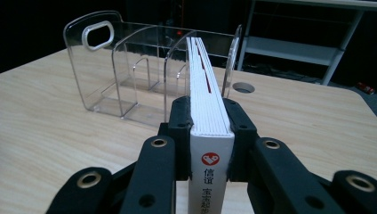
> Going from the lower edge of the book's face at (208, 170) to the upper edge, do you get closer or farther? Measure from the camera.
closer
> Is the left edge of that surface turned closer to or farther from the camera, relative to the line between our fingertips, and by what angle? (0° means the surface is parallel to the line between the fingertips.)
0 degrees
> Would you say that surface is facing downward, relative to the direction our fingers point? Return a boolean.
true
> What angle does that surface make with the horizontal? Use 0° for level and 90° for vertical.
81 degrees
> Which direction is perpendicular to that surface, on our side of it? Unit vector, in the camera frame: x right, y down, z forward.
[0.01, 0.45, -0.89]
